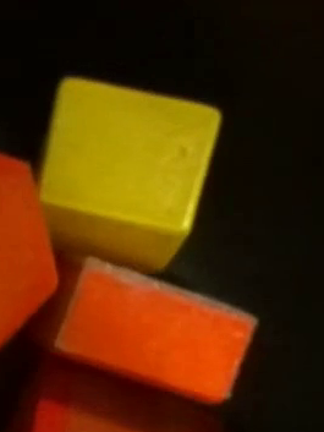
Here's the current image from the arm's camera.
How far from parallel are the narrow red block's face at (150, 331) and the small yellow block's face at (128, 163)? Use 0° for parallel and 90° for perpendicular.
5°
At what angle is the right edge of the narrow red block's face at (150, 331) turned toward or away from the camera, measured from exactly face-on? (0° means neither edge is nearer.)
13° away
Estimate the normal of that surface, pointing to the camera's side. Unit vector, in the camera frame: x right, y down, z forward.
(0.23, -0.06, -0.97)
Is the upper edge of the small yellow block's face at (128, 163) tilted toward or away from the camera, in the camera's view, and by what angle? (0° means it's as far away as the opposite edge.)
5° away
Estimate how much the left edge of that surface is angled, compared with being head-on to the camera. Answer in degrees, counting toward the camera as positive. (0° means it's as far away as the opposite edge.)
7
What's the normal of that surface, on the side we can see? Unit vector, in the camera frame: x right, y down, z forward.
(0.16, -0.02, -0.99)
